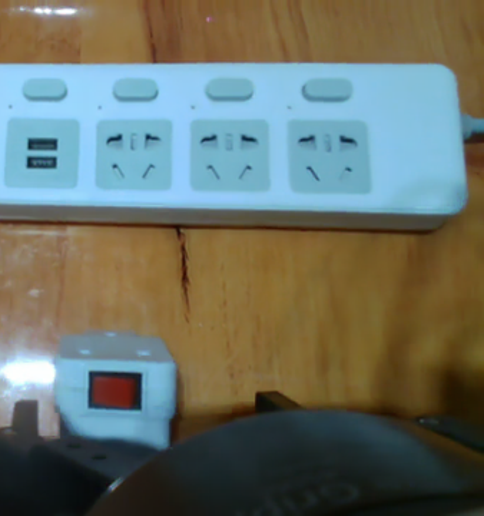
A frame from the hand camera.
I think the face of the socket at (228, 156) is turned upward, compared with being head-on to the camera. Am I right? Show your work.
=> Normal (right, down, forward): x=0.19, y=-0.19, z=-0.96
Result: Yep
